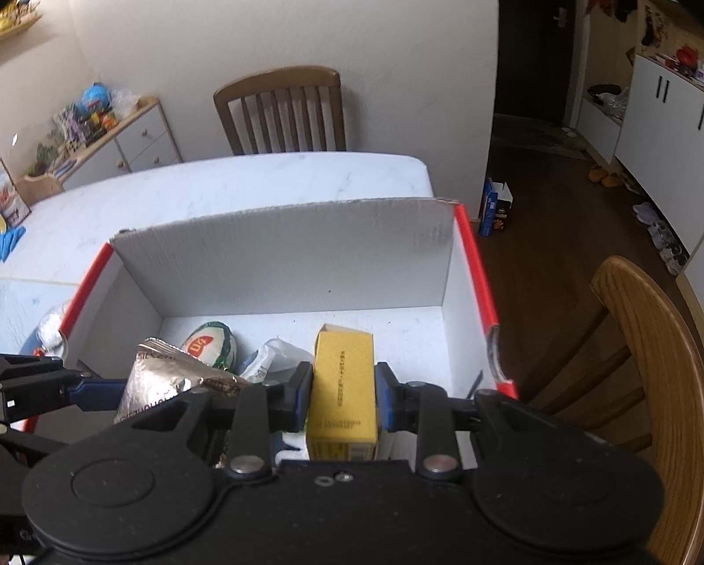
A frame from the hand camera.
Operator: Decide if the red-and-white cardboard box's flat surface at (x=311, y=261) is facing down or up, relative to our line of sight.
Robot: down
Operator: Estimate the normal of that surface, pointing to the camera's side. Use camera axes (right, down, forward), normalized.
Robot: [-0.02, 0.72, -0.69]
